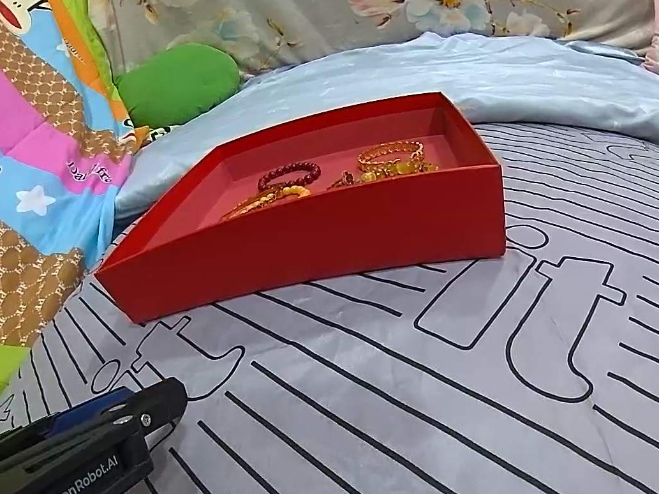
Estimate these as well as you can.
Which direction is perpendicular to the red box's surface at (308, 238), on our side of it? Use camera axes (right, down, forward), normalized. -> x=-0.12, y=0.56, z=-0.82
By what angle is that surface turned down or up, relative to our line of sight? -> Down by 33 degrees
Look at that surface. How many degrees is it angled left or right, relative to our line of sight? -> Left by 10 degrees
